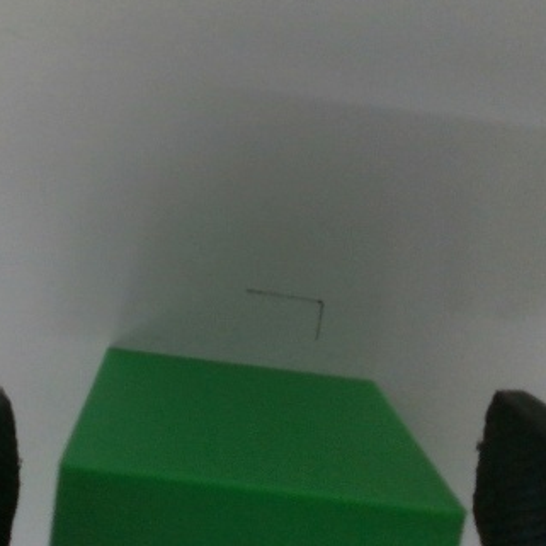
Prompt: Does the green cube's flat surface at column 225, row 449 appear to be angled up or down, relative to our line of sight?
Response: up

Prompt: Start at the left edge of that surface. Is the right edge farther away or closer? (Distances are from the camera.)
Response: farther away

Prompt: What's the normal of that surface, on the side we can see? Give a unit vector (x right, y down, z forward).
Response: (0.18, -0.96, -0.19)

